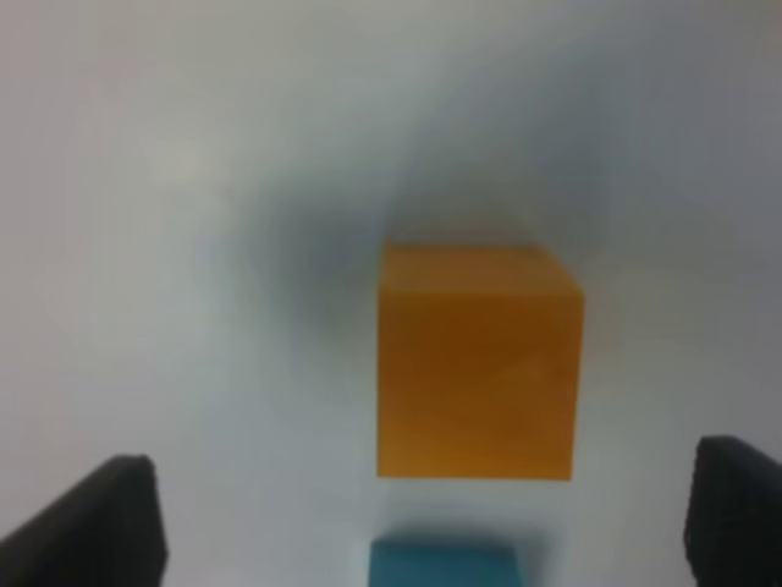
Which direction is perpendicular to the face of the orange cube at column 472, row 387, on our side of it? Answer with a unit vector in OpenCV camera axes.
[0.03, 0.28, -0.96]

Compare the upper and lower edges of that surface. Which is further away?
the lower edge

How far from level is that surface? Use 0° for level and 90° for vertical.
2°

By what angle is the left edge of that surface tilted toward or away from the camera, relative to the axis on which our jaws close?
0°

